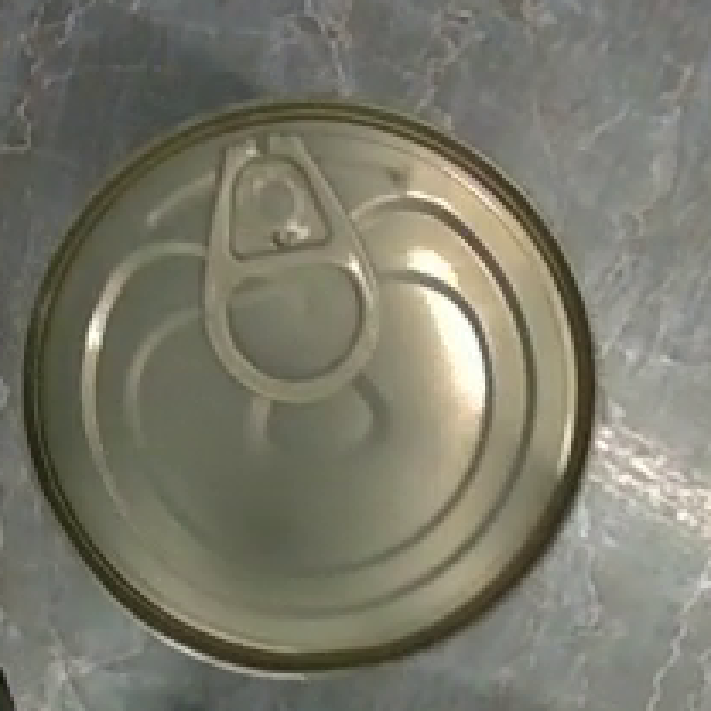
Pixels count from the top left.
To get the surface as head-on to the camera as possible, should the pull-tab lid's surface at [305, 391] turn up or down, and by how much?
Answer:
turn it up by 7 deg
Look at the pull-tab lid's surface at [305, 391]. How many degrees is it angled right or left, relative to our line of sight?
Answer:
right by 1 deg
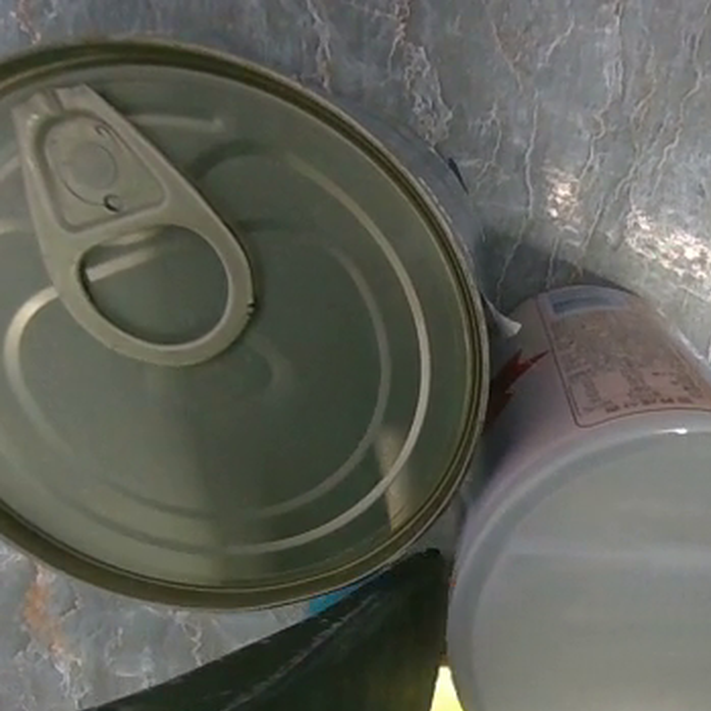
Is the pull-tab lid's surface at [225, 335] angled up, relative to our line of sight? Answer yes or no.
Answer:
no
